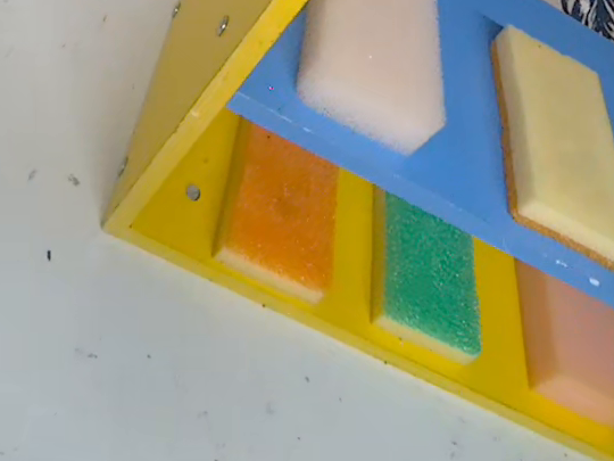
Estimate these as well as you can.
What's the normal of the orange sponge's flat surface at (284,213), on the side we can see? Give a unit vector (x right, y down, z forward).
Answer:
(0.49, -0.39, -0.78)
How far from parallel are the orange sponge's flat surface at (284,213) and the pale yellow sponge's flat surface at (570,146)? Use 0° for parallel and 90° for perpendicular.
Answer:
1 deg
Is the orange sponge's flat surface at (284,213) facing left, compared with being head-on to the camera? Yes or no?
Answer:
no
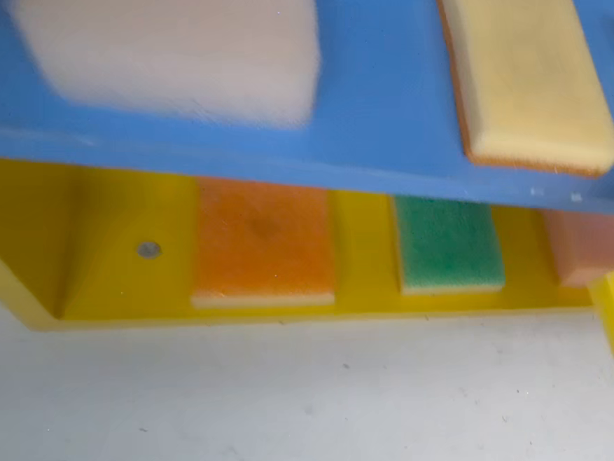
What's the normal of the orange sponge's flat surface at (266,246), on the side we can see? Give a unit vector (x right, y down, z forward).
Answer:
(0.07, -0.44, -0.90)
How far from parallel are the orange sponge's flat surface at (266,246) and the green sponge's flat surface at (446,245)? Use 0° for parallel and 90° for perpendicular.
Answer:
2 deg
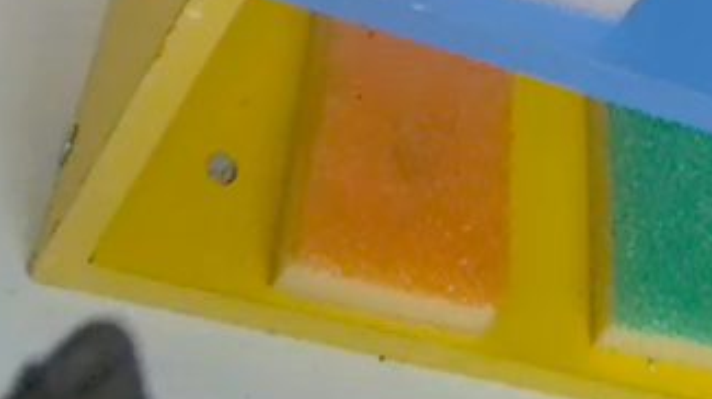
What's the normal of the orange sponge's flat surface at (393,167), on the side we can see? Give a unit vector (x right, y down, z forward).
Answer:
(0.36, -0.46, -0.81)
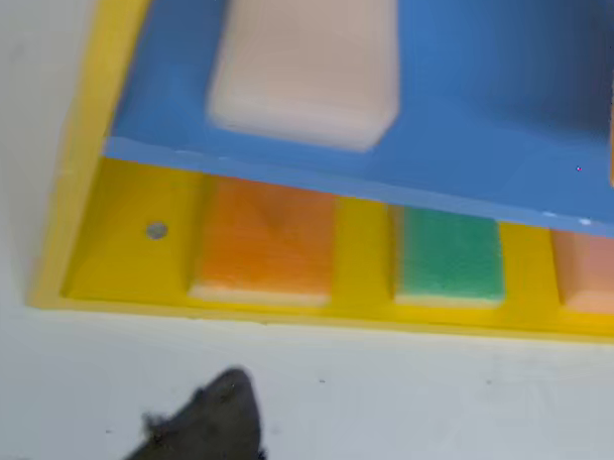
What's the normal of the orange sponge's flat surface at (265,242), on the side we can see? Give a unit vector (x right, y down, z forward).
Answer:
(0.24, -0.35, -0.91)
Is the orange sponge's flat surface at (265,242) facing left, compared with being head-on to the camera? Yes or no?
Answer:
no
